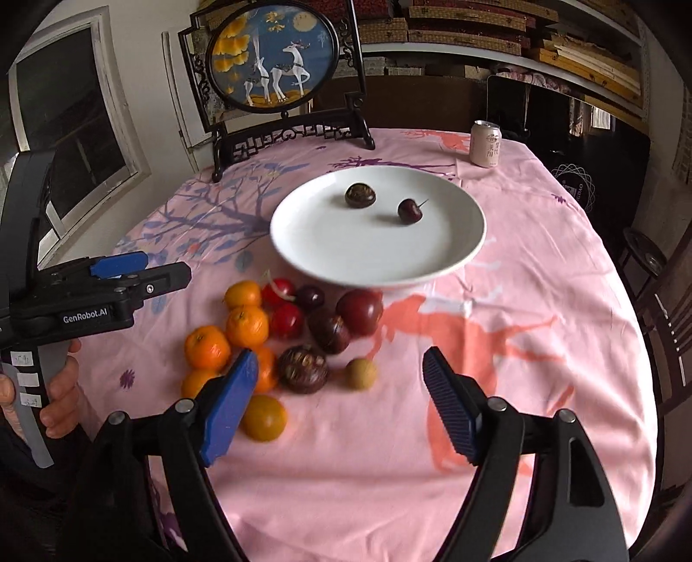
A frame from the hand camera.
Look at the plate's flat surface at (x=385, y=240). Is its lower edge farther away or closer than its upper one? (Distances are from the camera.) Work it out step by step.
Normal (right, down, forward): (-0.12, -0.67, -0.73)
Result: closer

